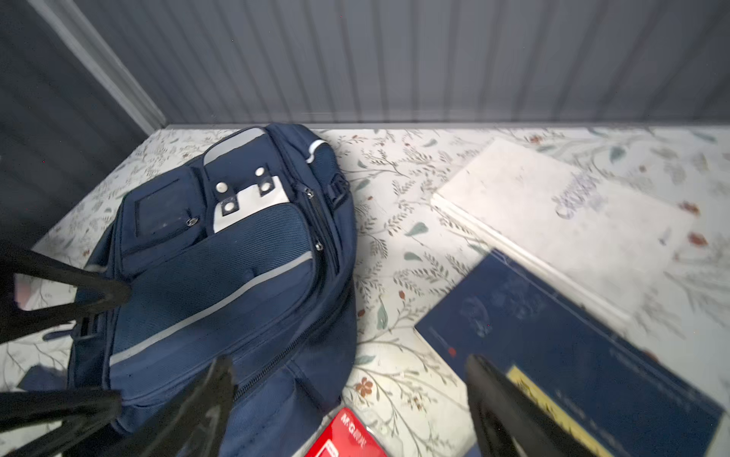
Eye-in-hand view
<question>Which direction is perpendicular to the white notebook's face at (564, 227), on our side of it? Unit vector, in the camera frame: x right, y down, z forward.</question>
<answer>(-0.17, -0.57, -0.80)</answer>
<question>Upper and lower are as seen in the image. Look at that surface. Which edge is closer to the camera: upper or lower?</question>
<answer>The lower edge</answer>
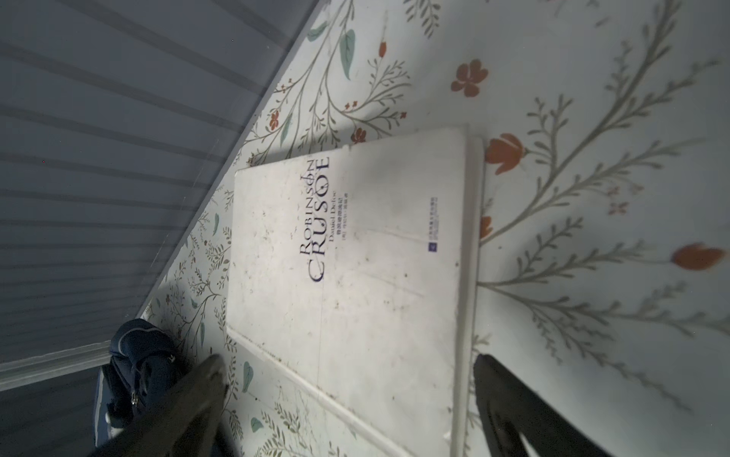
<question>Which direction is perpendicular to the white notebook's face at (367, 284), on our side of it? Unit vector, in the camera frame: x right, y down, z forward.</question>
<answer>(-0.62, -0.02, -0.79)</answer>
